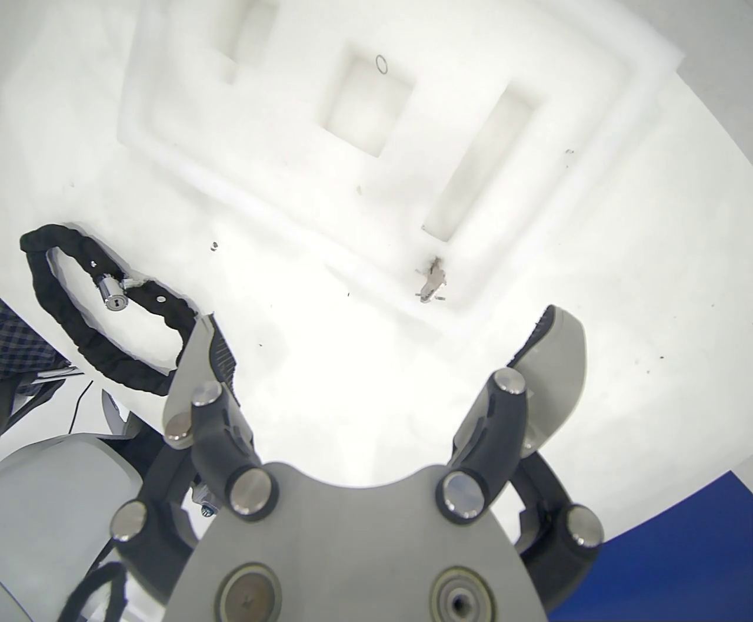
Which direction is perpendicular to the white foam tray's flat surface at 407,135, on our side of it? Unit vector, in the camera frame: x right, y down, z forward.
x=-0.16, y=0.37, z=-0.91
